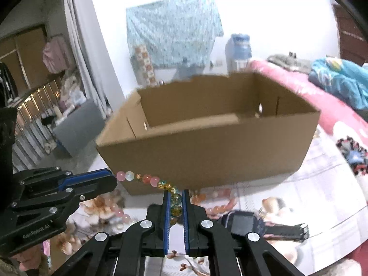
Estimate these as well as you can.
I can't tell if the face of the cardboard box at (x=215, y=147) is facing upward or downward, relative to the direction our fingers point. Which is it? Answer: Downward
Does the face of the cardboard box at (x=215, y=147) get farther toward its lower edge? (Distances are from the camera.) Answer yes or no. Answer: Yes
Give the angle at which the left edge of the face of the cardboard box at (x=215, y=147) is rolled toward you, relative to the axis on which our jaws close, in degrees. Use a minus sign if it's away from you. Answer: 0
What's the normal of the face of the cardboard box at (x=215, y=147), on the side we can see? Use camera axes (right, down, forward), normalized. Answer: (0.02, 0.62, -0.79)
